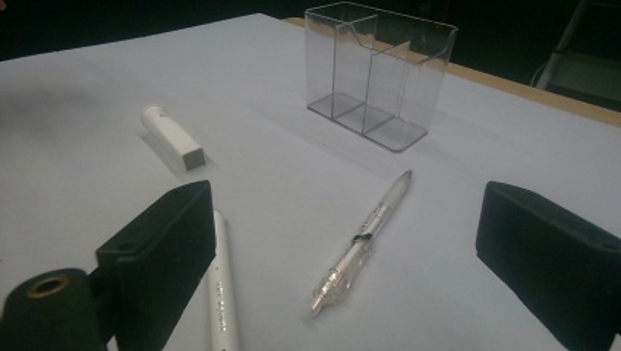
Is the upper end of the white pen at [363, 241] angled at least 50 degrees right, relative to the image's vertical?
No
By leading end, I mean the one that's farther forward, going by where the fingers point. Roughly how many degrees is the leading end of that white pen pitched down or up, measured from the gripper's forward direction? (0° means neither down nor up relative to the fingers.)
23 degrees up
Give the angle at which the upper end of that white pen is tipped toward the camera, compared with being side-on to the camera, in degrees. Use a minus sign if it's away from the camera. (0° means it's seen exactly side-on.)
-39
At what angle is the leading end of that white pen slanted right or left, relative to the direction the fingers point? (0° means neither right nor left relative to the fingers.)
36 degrees right
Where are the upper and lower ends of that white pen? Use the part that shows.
[410, 170] and [314, 315]
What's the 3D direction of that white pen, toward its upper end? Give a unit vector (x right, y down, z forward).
x=0.55, y=-0.54, z=0.63
